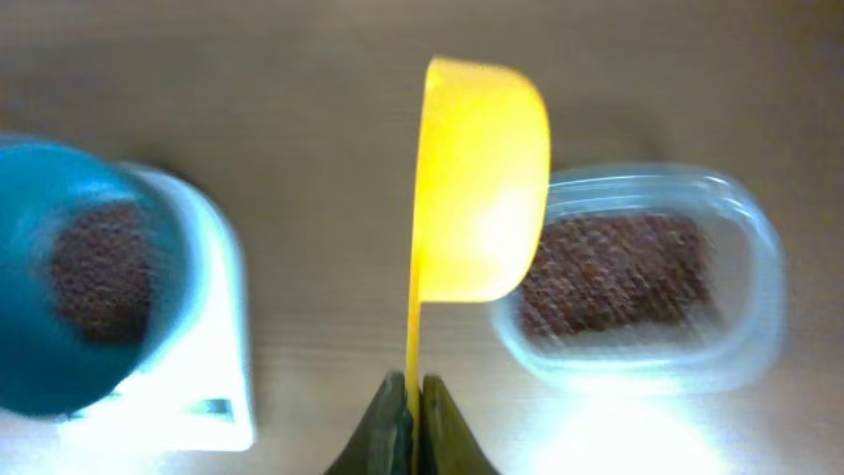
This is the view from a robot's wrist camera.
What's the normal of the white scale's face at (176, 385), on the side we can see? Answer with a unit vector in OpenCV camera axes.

(-0.04, 0.18, -0.98)

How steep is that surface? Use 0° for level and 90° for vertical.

6°.

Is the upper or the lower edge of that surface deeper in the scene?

Lower.

